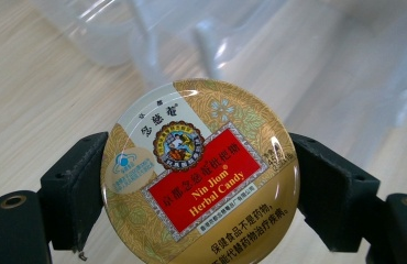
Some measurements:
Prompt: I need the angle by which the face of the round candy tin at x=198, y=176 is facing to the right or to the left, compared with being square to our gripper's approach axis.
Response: 2° left.

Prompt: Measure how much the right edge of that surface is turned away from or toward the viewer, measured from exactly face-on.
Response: 4° away.

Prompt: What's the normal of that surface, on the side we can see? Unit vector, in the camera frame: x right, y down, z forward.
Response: [0.09, -0.17, -0.98]

